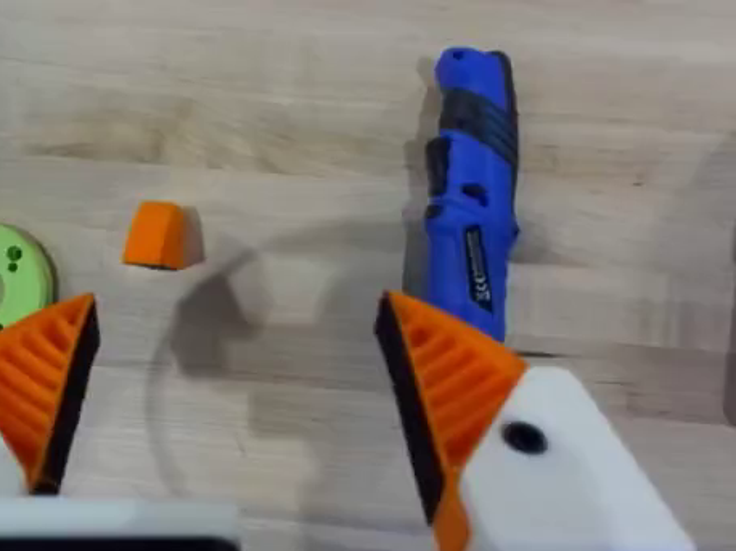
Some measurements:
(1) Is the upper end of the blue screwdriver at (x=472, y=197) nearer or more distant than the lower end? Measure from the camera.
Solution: more distant
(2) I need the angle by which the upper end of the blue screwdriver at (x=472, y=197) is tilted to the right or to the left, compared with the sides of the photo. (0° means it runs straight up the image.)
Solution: 4° right
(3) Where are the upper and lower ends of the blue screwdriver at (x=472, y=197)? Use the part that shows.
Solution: (x=482, y=45) and (x=462, y=338)
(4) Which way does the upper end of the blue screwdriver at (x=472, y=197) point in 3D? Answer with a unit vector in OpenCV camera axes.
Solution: [0.08, -0.99, 0.11]
